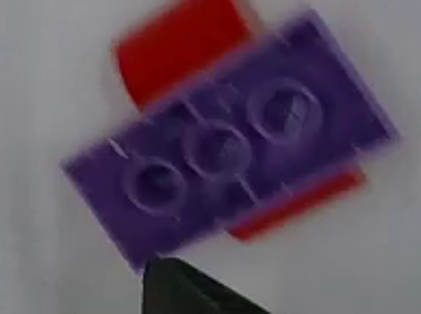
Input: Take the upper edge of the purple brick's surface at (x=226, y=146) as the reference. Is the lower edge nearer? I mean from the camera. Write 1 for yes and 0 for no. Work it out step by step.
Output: Normal (right, down, forward): (-0.16, 0.30, -0.94)
Result: 0
